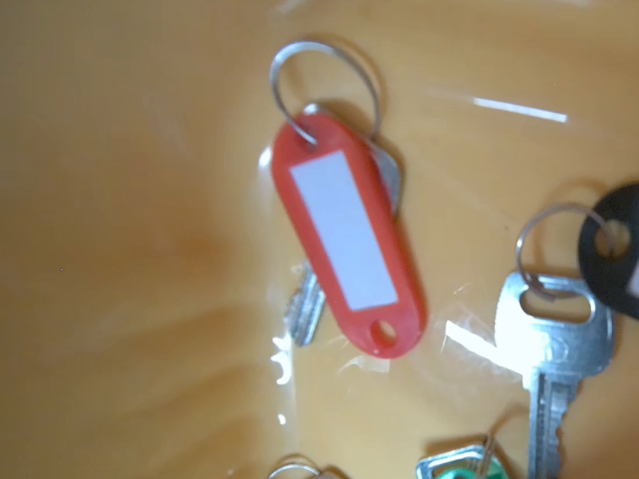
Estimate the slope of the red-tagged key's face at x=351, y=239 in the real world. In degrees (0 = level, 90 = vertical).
3 deg

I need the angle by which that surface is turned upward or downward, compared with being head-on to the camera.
17 deg downward

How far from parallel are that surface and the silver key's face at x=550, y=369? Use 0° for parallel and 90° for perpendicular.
4 deg

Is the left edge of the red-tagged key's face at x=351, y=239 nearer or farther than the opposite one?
farther

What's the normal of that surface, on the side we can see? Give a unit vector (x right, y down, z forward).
[-0.58, 0.26, -0.77]

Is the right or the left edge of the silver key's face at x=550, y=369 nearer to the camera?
the right edge

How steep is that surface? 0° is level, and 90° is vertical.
1 deg

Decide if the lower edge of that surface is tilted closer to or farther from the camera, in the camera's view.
farther from the camera

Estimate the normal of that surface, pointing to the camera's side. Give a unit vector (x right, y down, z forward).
[-0.64, 0.23, -0.73]

